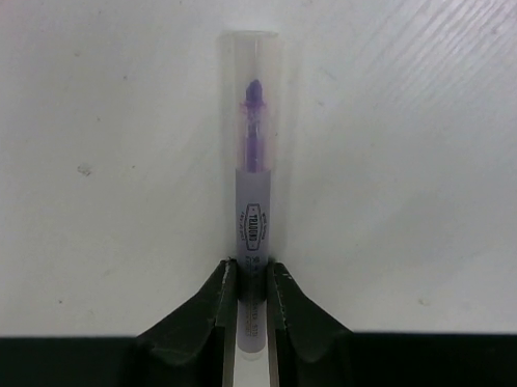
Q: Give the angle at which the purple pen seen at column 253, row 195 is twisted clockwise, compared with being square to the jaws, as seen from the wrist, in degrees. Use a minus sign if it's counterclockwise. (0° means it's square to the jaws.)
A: 2
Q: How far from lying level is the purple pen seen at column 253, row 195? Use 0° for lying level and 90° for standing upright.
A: 8 degrees
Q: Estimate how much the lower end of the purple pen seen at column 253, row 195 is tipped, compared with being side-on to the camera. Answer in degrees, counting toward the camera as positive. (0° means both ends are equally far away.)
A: -21
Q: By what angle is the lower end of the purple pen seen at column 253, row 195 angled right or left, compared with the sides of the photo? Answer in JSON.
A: {"direction": "left", "degrees": 1}
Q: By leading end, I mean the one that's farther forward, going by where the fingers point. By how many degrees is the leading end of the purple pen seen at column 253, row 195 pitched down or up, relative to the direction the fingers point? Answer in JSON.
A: {"direction": "up", "degrees": 62}
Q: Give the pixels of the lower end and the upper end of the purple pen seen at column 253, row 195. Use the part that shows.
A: column 250, row 353 and column 257, row 33
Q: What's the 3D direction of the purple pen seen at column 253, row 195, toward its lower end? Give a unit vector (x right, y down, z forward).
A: x=-0.03, y=0.95, z=0.31
